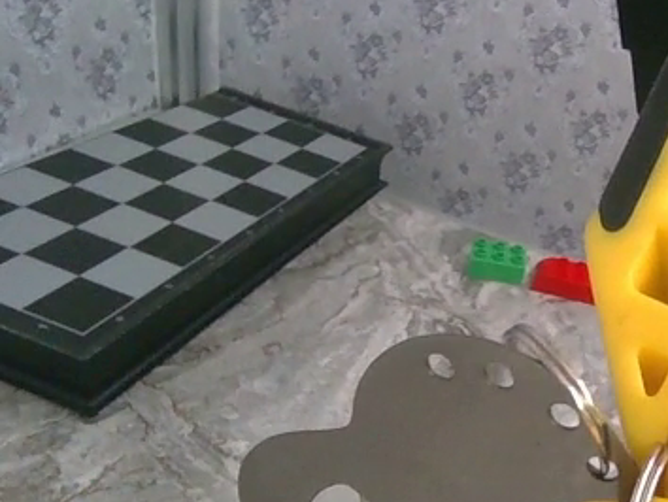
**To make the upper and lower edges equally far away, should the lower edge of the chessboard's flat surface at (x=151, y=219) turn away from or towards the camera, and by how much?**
turn it away from the camera by 58°

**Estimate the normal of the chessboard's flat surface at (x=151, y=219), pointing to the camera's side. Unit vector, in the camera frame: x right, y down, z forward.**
x=0.07, y=-0.83, z=-0.56

